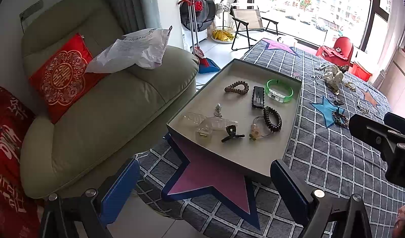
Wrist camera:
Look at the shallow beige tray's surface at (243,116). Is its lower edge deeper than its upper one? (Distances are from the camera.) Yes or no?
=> no
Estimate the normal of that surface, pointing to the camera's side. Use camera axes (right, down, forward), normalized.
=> (-0.04, -0.64, -0.77)
